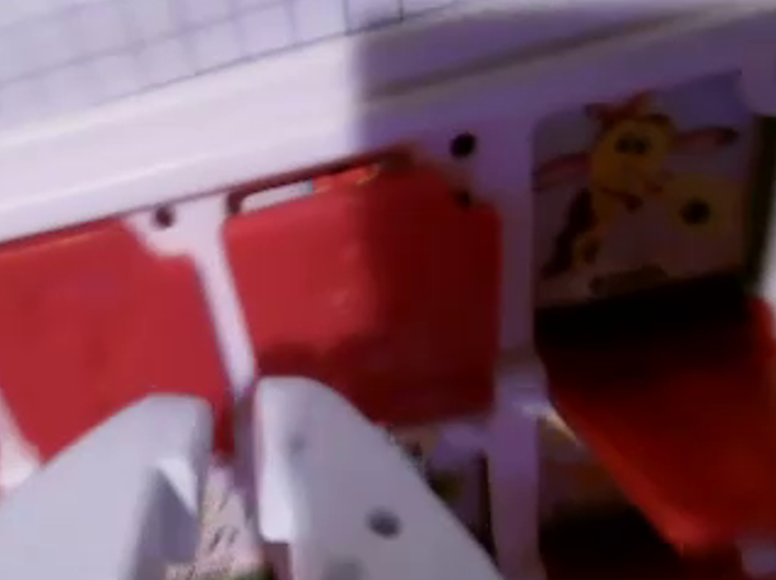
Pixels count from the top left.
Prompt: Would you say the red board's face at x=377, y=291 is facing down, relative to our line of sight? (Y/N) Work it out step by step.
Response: Normal (right, down, forward): x=0.17, y=0.57, z=-0.80
Result: Y

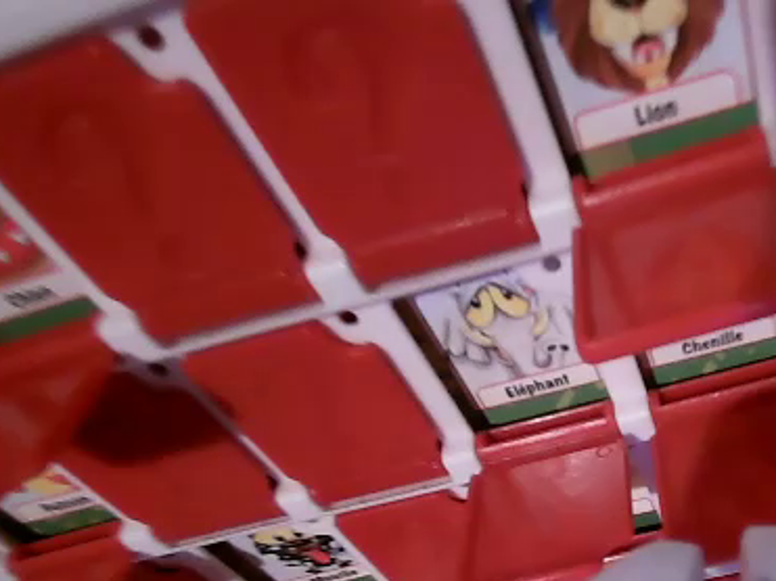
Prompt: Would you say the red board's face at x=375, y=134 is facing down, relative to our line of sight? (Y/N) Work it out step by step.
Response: Normal (right, down, forward): x=-0.13, y=0.52, z=-0.84
Result: Y

